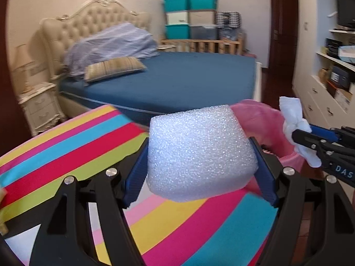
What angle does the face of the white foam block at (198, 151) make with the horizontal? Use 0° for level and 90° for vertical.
21 degrees
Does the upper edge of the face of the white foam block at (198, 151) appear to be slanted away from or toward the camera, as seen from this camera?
away from the camera
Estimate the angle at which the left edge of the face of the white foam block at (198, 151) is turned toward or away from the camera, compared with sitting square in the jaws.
1 degree away from the camera
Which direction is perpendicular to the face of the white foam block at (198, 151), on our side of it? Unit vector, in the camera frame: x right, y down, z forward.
[-0.11, -0.55, -0.83]
